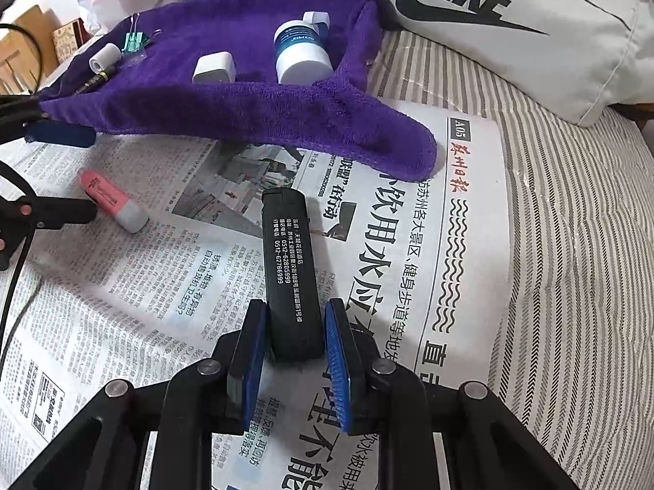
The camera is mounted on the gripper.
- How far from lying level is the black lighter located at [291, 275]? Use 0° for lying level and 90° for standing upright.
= 2°
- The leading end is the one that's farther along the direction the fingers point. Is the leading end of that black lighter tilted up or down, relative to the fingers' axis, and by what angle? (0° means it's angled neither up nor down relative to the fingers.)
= 43° up
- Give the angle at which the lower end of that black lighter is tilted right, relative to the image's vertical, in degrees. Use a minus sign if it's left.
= 7
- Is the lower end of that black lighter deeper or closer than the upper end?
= closer
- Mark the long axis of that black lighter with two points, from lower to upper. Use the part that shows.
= [302, 362] and [280, 187]
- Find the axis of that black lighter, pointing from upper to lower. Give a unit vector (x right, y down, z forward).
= [0.17, 0.87, -0.47]
